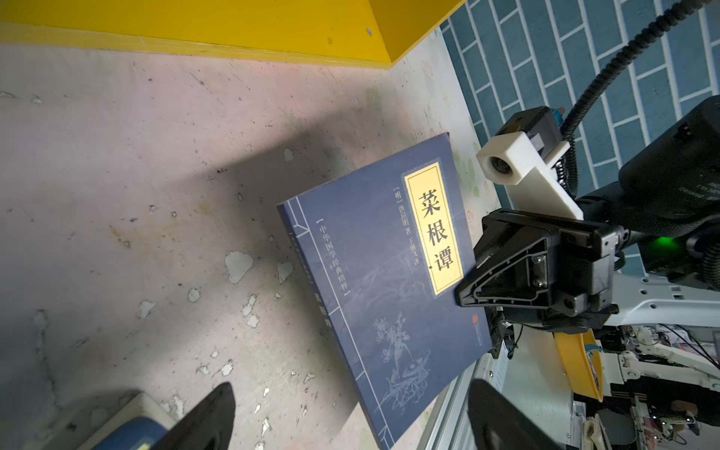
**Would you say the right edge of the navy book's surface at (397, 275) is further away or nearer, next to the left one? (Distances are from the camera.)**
Further away.

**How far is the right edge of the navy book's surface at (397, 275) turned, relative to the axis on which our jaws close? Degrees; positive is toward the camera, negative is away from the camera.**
-25

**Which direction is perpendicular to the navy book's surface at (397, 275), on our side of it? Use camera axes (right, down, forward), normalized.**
x=0.46, y=0.04, z=-0.88

